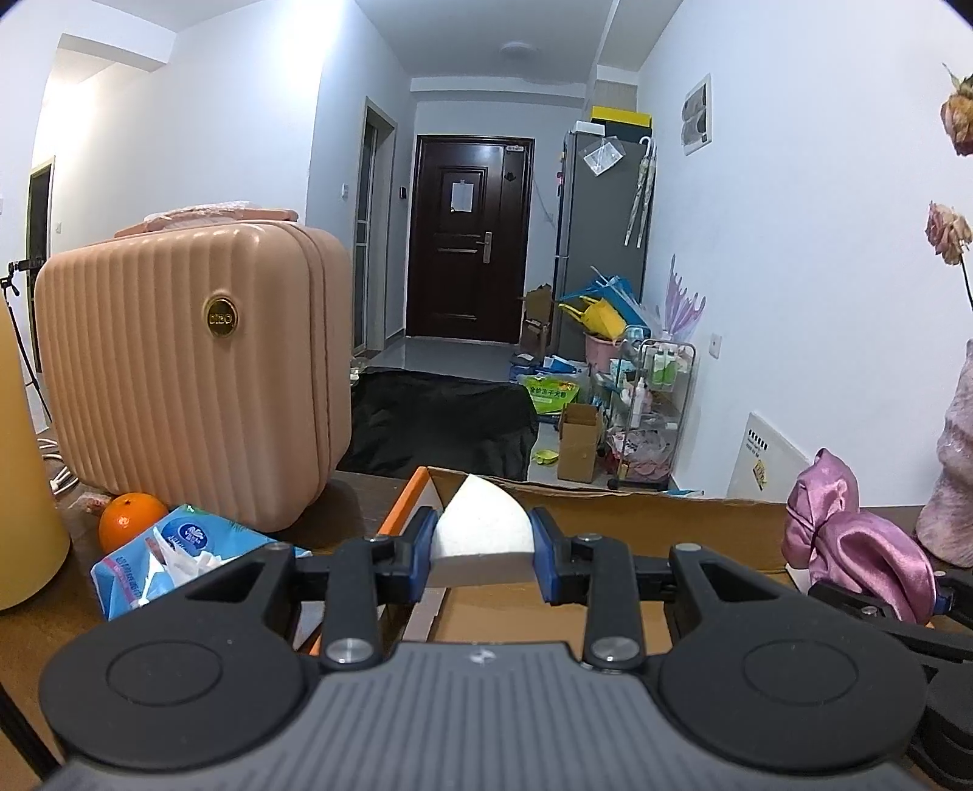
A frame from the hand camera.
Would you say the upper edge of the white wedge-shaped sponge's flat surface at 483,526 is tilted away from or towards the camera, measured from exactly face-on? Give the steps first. Normal (right, down, forward): [0.01, -0.89, -0.46]
Result: Away.
